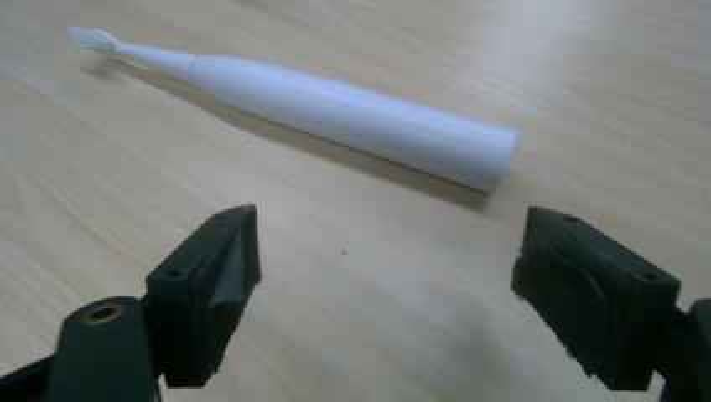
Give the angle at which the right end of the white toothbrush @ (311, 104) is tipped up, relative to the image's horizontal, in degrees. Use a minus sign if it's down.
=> -17
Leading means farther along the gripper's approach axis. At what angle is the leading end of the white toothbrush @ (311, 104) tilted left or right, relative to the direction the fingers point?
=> left by 67 degrees
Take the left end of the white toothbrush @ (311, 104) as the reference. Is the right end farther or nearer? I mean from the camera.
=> nearer
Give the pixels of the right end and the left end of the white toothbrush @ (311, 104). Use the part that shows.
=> (507, 164) and (67, 30)
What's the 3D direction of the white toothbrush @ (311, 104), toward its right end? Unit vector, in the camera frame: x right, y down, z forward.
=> [0.89, 0.34, -0.29]
